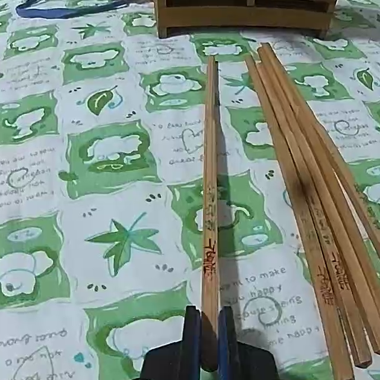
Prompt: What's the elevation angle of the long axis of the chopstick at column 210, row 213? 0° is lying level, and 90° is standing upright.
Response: 4°

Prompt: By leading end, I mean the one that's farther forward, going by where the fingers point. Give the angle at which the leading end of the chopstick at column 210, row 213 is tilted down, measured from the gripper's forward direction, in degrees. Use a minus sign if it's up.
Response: -39

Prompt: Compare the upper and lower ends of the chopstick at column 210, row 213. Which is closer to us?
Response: Lower

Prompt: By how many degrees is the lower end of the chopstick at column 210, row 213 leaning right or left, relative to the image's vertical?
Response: 0°

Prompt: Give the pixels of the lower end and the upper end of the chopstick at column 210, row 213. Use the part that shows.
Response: column 209, row 371 and column 211, row 56

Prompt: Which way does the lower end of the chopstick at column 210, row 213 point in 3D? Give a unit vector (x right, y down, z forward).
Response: (-0.04, 0.75, -0.66)

